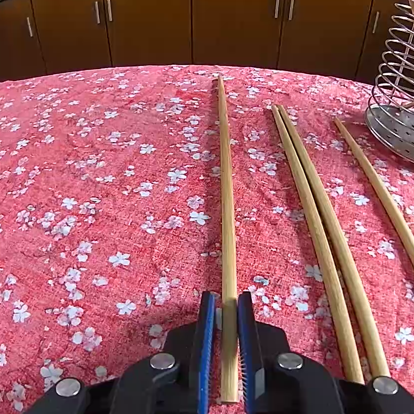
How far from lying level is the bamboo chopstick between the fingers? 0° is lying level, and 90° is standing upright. 0°
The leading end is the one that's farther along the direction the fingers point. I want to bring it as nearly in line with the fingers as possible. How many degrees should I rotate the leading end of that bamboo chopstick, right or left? turn it right by 1°
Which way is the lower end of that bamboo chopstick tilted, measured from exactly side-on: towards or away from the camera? towards the camera
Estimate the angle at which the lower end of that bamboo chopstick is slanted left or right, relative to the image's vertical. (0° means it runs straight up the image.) right by 2°
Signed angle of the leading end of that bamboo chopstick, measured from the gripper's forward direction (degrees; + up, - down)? 35
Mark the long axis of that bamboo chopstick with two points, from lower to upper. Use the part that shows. column 232, row 401 and column 223, row 75
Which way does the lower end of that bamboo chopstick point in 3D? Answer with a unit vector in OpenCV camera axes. (-0.02, 0.73, -0.68)
